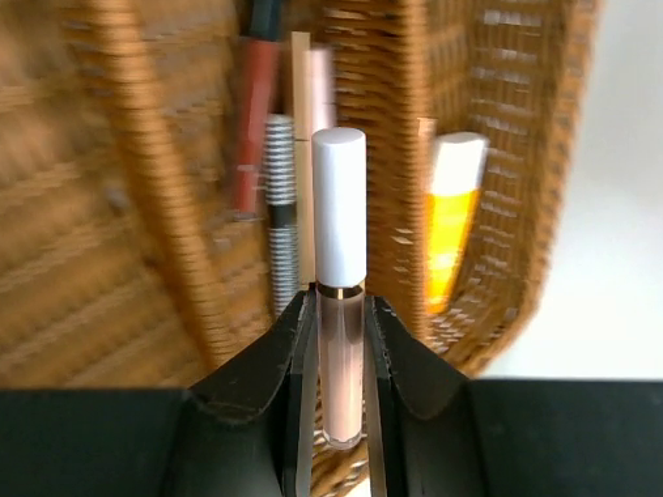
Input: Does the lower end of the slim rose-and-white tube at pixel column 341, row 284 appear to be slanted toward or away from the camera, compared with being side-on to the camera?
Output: away
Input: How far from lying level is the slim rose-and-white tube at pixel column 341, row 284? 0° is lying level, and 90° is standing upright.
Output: 7°
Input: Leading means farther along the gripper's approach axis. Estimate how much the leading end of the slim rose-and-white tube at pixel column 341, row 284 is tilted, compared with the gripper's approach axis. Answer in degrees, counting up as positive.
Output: 66
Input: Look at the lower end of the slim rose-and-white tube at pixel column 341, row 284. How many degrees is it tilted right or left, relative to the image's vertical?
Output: 0°
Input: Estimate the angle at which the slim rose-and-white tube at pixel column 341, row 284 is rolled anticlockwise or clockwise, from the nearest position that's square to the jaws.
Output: 1° clockwise
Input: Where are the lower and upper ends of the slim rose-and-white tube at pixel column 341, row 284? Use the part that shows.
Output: column 341, row 449 and column 340, row 128
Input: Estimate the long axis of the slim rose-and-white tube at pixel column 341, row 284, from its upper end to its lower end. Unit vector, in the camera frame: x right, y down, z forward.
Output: x=0.01, y=0.89, z=0.45
